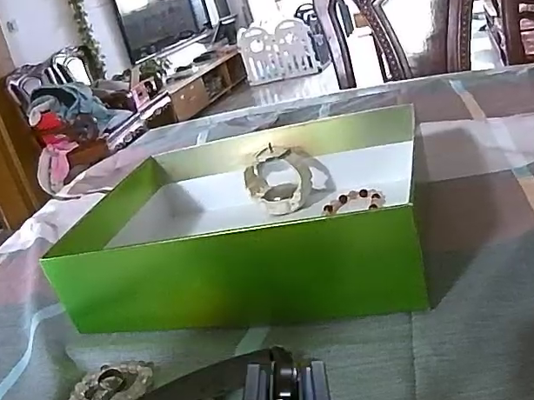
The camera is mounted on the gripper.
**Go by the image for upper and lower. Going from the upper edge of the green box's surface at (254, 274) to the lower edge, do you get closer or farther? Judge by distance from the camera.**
Farther

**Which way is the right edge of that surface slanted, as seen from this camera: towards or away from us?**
Towards us

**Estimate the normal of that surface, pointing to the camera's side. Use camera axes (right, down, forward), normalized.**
(-0.24, 0.46, -0.85)

